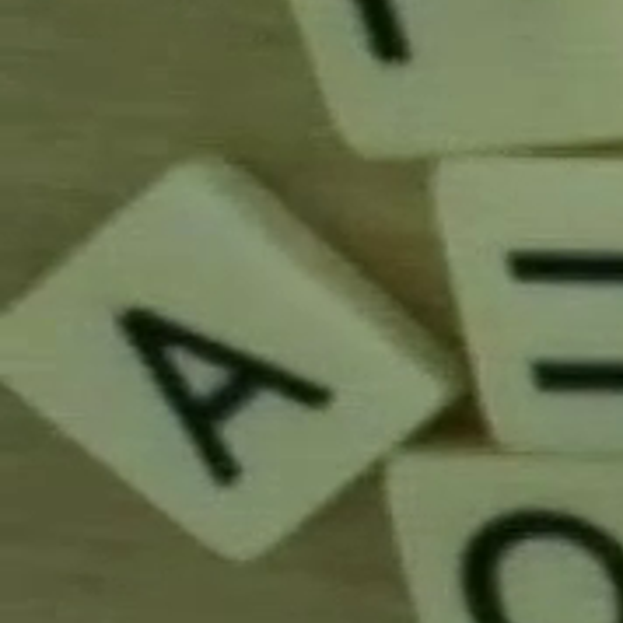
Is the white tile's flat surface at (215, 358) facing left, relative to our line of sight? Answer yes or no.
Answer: Yes
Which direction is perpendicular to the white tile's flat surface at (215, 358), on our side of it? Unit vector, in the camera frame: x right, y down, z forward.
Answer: (-0.50, 0.36, -0.79)
